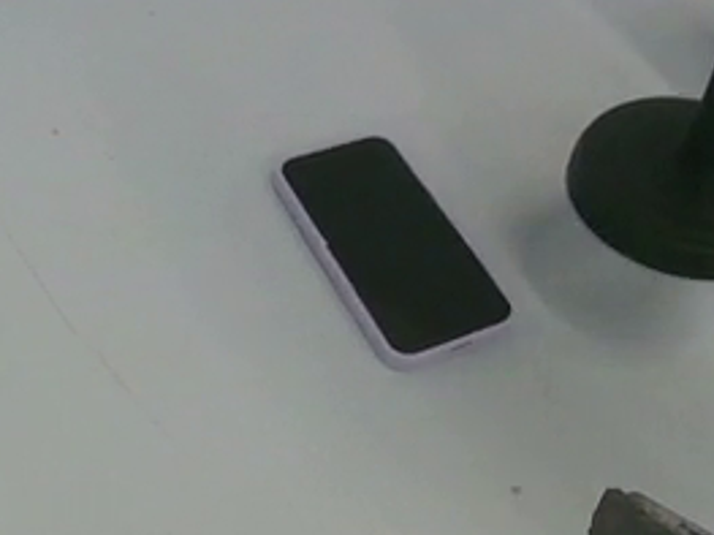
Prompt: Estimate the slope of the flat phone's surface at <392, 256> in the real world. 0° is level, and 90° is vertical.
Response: 1°

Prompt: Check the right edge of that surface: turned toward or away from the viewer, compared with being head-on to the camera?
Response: away

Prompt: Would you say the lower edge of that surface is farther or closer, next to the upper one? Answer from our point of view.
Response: closer

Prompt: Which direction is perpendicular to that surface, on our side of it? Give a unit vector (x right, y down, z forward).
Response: x=0.12, y=-0.65, z=-0.75

